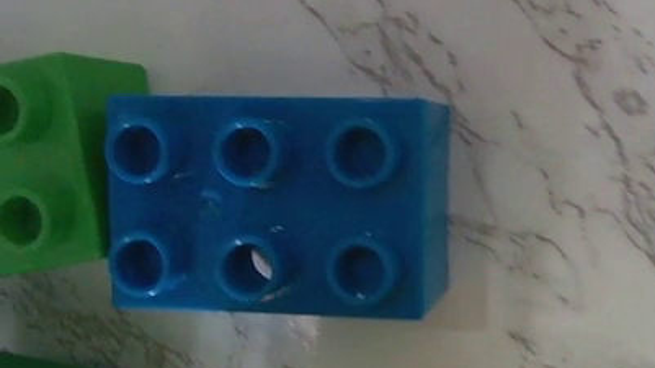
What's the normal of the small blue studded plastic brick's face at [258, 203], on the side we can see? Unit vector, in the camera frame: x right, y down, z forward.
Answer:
(-0.36, 0.06, -0.93)
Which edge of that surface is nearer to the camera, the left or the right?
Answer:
right
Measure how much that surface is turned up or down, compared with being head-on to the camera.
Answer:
down by 5°
